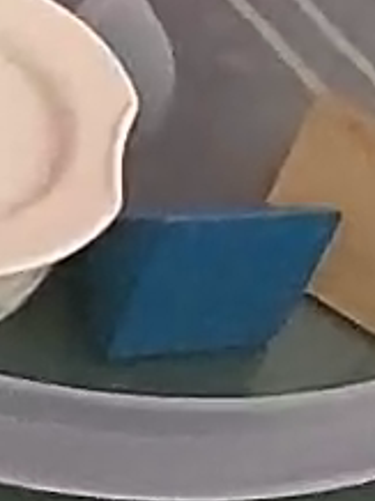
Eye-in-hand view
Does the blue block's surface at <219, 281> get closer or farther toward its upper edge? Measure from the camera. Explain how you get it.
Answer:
Normal (right, down, forward): [0.38, 0.65, -0.65]
Result: closer
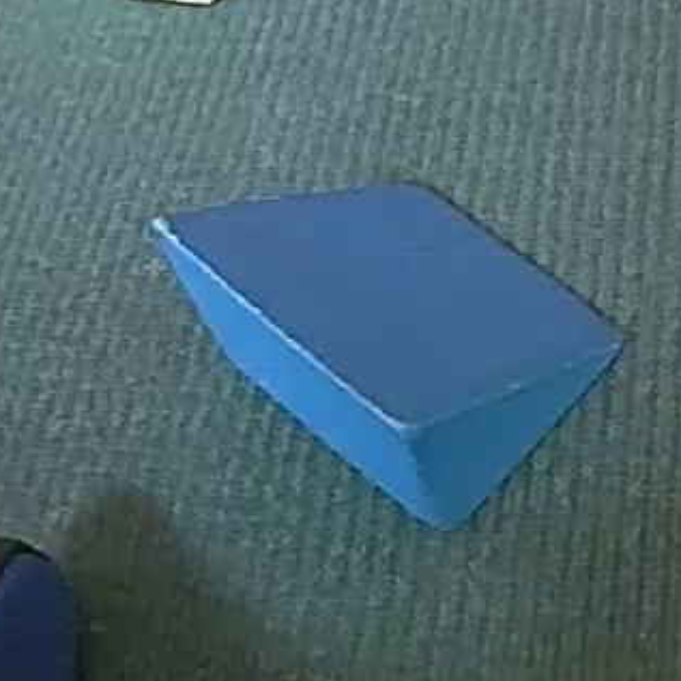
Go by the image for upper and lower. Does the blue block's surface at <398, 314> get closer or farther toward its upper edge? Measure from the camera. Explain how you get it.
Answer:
Normal (right, down, forward): [0.10, -0.75, -0.65]
Result: farther
